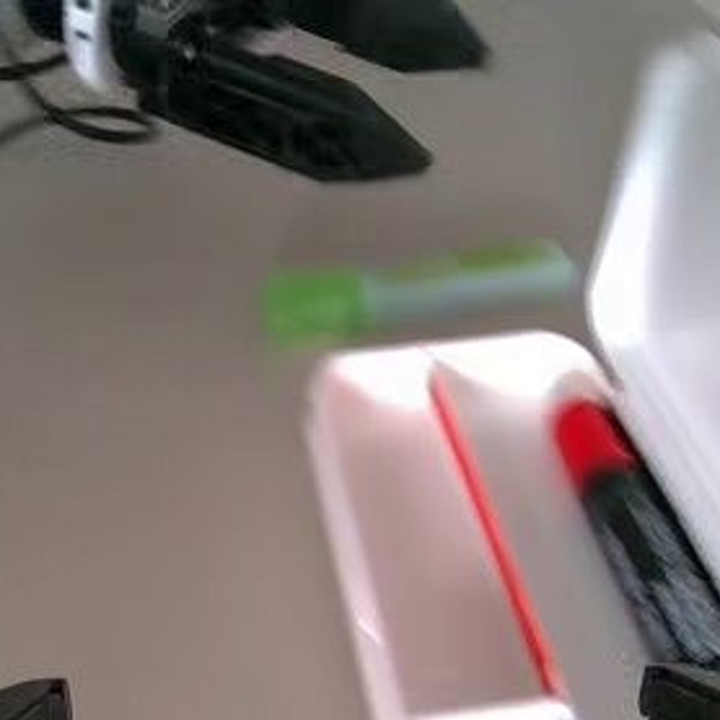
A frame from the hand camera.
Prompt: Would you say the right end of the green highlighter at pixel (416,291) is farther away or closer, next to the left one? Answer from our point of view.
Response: Farther away.

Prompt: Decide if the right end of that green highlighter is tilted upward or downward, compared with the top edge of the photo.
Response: Upward.

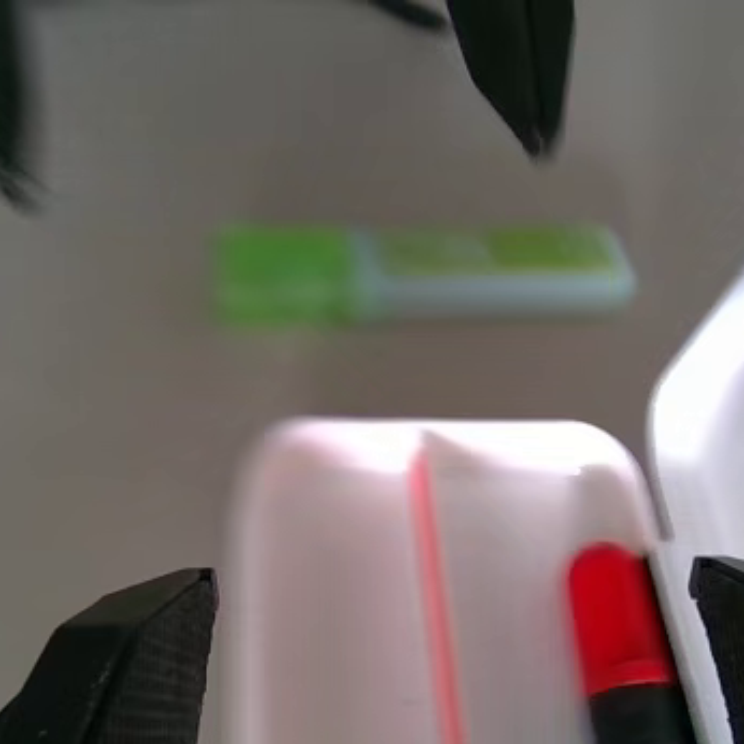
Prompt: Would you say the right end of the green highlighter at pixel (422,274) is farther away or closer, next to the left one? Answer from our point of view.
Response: Farther away.

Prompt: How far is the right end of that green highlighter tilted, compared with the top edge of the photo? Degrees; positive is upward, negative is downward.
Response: 2

